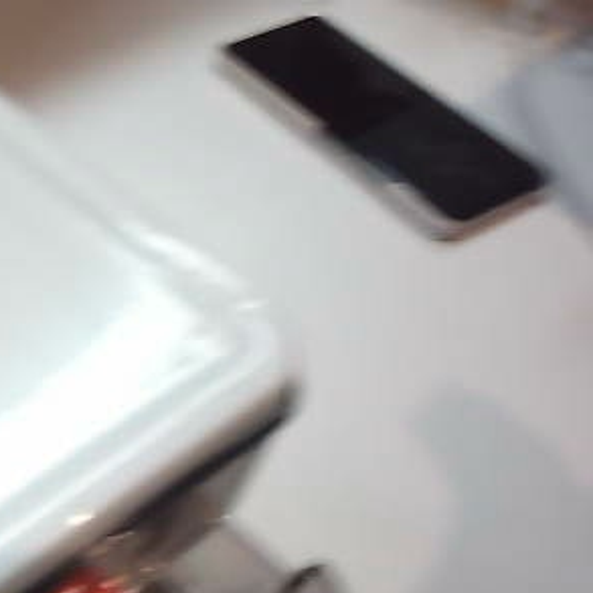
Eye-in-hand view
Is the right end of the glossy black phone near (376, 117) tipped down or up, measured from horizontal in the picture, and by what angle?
down by 38°
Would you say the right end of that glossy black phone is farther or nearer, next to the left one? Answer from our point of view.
nearer
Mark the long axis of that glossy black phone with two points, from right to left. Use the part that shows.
(510, 220) and (246, 17)
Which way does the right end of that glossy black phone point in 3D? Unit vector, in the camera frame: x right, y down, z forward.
(0.66, 0.65, -0.38)
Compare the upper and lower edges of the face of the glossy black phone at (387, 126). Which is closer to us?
lower
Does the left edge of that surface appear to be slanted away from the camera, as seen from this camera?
no
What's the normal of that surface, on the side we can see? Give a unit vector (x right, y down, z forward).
(0.28, -0.69, -0.67)
